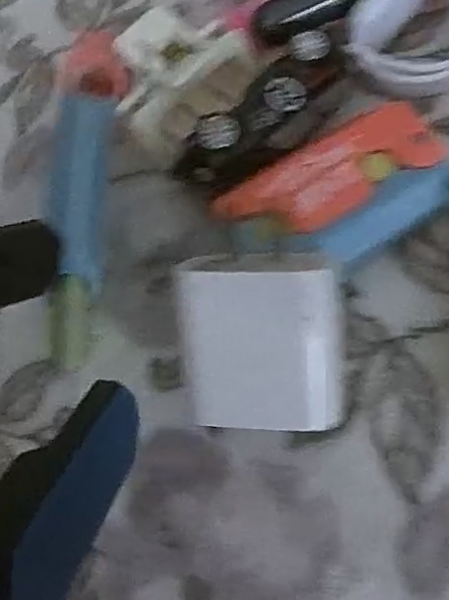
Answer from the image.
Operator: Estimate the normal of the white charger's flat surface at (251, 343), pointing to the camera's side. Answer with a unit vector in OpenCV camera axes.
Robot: [-0.30, 0.24, -0.92]
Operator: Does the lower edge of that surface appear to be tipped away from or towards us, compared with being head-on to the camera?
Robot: Away.
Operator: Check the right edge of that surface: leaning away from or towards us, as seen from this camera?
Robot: Towards.
